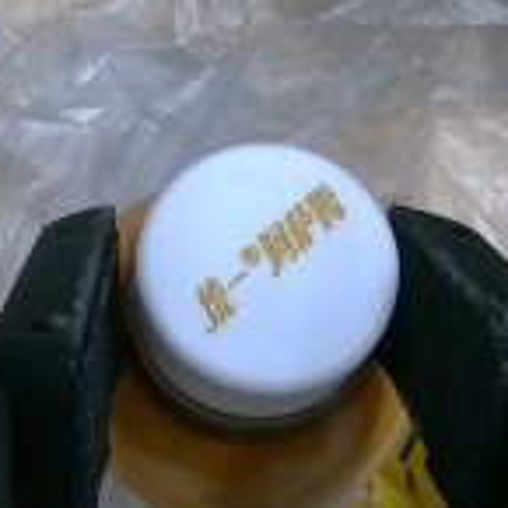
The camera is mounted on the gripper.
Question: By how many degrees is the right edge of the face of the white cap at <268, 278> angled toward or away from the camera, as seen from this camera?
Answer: away from the camera by 7 degrees

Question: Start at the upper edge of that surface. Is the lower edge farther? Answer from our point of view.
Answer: no

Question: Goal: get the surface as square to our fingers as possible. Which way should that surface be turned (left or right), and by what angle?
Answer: turn it left by 1 degree

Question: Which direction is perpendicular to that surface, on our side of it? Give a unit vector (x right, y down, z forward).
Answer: [0.10, -0.30, -0.95]

